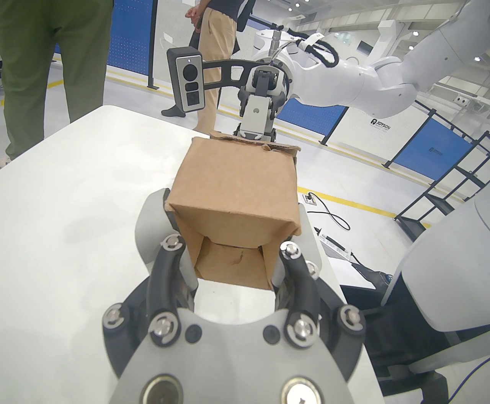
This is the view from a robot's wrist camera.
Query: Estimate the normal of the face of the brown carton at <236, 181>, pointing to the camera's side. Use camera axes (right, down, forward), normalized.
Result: x=0.08, y=-0.51, z=-0.85
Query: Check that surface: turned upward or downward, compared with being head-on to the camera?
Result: Up.
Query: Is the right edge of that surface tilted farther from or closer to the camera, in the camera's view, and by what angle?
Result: Farther by 3 deg.
